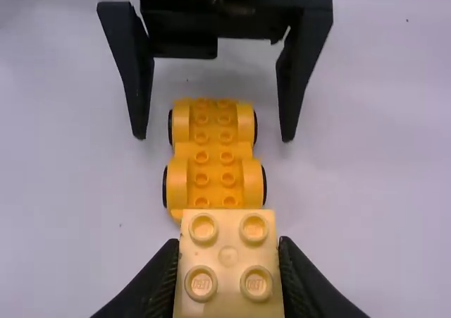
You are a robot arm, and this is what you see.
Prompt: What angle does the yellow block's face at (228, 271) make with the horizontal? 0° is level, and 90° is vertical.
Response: 5 deg

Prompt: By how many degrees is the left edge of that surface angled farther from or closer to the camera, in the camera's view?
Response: 1 deg closer to the camera

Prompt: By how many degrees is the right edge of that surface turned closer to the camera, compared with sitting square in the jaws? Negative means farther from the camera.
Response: -1

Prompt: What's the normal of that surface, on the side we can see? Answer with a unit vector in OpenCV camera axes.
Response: x=0.00, y=-0.49, z=-0.87

